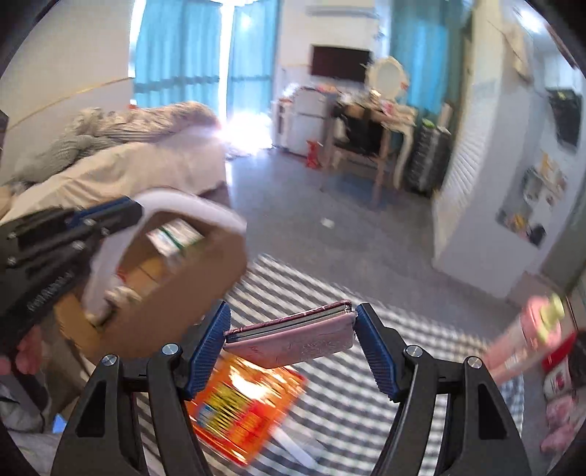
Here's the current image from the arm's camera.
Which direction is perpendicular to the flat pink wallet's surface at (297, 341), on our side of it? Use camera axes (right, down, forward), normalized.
x=0.18, y=0.53, z=-0.83
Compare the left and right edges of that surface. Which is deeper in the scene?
right
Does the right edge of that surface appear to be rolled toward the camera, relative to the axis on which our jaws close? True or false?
false
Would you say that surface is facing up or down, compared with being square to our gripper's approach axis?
down
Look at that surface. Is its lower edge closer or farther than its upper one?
farther
